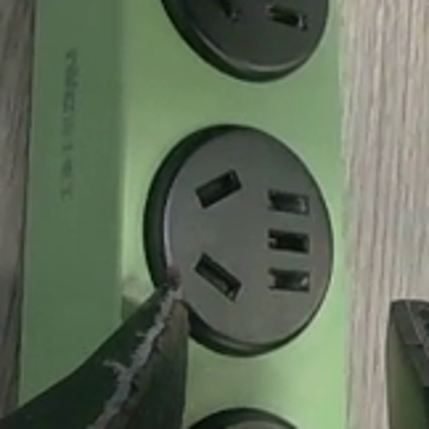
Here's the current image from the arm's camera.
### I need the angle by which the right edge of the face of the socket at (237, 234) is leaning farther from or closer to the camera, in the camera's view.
38 degrees farther

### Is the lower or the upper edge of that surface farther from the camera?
upper

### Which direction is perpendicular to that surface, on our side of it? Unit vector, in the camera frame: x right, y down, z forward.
[0.59, -0.13, -0.79]

